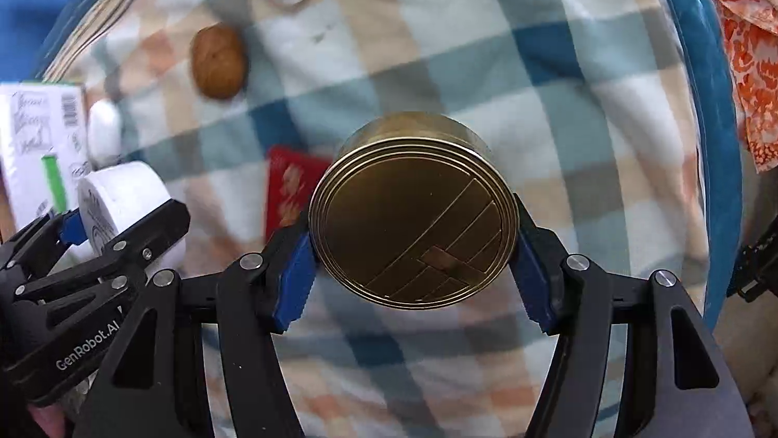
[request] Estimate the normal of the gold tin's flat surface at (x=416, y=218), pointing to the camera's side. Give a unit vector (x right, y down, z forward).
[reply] x=-0.10, y=0.45, z=-0.89
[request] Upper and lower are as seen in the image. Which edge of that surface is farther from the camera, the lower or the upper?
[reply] Lower.
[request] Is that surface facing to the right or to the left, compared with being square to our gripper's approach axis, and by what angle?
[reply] 2 deg left.
